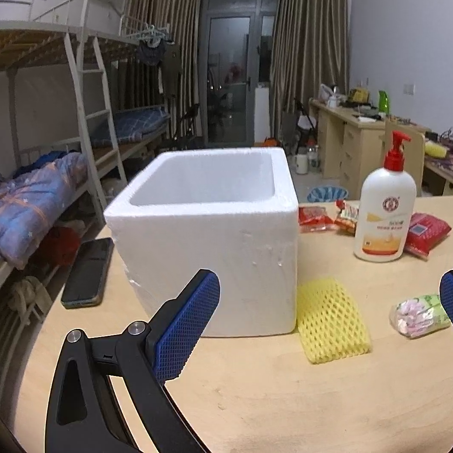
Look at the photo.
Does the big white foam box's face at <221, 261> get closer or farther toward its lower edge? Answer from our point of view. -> farther
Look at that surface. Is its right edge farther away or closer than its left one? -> closer
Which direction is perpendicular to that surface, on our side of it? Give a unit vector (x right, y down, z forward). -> x=-0.11, y=0.53, z=-0.84
